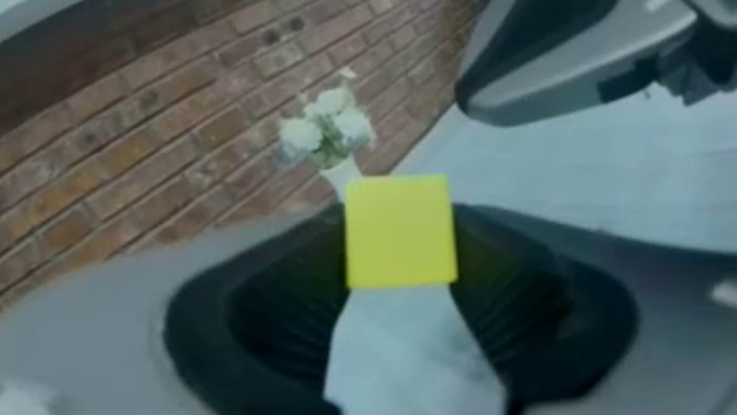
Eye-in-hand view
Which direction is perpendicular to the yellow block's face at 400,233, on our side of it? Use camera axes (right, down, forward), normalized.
[-0.04, 0.00, -1.00]
